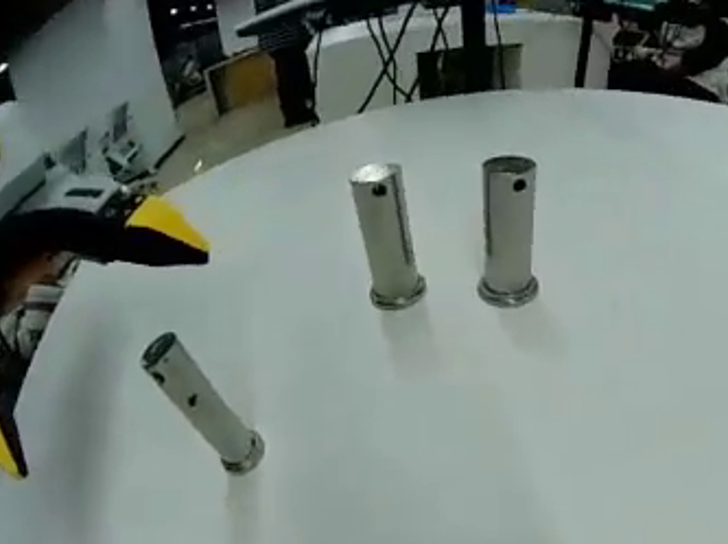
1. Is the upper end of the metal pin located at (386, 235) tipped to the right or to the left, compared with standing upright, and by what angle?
To the left by 1°.
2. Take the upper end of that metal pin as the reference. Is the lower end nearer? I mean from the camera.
Nope.
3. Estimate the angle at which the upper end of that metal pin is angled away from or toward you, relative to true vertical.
Away from me by 1°.
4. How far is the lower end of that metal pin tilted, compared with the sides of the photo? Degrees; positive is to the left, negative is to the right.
-12
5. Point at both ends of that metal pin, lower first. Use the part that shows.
(402, 308) and (371, 164)
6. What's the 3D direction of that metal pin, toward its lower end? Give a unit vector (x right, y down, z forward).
x=0.24, y=0.80, z=0.55
